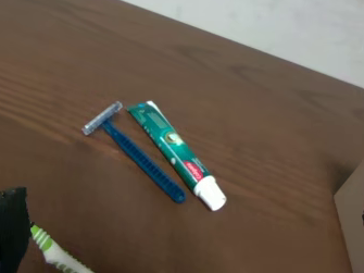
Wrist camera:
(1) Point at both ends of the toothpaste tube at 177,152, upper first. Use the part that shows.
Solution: 137,100 and 220,207
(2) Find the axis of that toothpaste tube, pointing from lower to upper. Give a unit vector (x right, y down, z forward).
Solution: (-0.54, -0.65, 0.54)
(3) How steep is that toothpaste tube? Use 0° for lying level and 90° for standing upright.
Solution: 3 degrees
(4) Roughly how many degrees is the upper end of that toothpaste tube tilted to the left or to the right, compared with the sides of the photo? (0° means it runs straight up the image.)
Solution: 38 degrees left
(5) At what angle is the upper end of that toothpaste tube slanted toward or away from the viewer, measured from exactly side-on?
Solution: 32 degrees away
